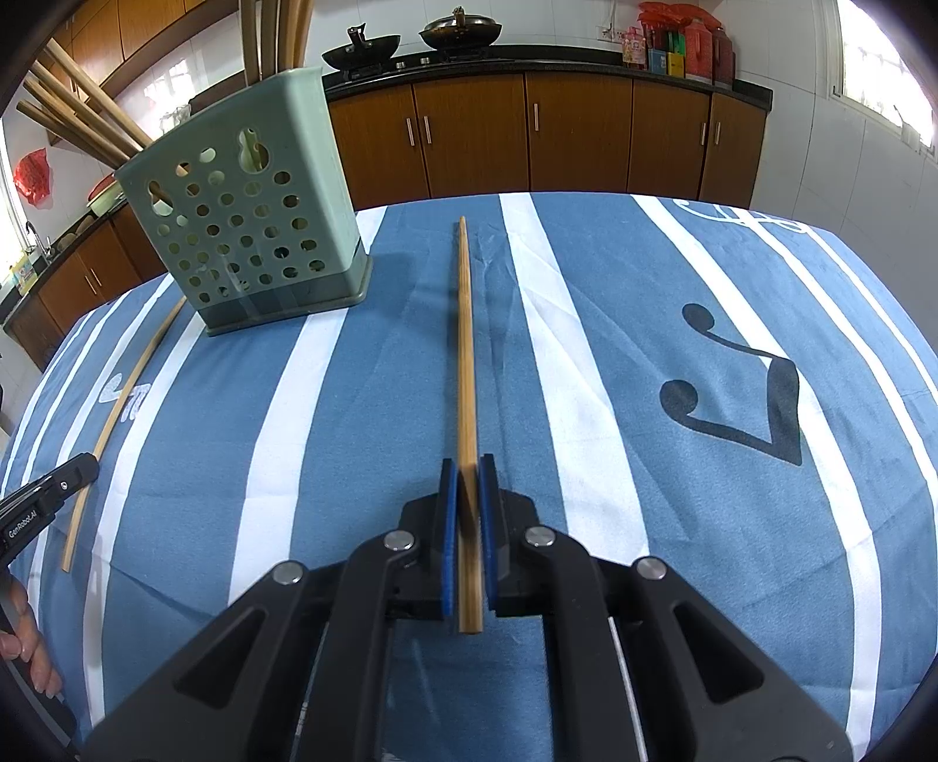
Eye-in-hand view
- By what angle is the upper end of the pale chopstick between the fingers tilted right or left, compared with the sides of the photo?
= 1 deg left
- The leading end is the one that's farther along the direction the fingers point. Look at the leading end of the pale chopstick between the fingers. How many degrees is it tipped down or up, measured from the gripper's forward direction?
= 33 deg up
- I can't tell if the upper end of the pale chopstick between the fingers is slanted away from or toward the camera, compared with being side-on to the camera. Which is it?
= away from the camera
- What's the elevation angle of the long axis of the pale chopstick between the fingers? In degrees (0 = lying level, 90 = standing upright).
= 2 deg
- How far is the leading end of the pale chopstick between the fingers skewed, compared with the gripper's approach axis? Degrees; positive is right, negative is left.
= -1
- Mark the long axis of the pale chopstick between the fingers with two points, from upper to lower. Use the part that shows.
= (463, 217) and (471, 633)
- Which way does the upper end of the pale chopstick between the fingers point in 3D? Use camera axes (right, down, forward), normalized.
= [-0.02, -0.74, 0.68]
